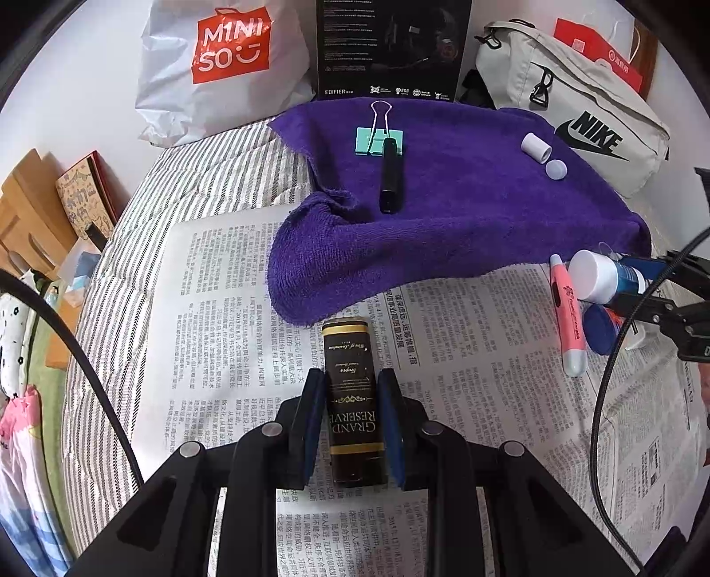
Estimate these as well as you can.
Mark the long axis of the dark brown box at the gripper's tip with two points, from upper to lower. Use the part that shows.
(346,317) and (358,487)
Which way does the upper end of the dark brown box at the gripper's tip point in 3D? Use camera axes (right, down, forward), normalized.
(-0.08, -0.82, 0.56)
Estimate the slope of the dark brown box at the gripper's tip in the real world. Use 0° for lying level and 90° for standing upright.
1°
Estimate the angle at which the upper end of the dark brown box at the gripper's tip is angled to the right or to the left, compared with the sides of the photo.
Left by 4°
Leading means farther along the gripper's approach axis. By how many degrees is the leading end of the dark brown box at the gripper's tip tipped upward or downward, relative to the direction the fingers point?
Up by 45°
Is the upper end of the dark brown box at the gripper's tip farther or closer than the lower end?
Farther
